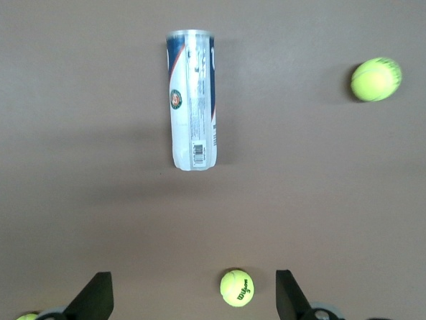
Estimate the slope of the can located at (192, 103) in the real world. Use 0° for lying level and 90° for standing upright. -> 0 degrees
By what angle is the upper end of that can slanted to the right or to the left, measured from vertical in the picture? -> 3 degrees left
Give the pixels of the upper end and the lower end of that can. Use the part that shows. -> (188, 29) and (195, 170)
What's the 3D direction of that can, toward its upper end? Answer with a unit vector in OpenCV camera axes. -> [-0.03, -0.97, -0.25]
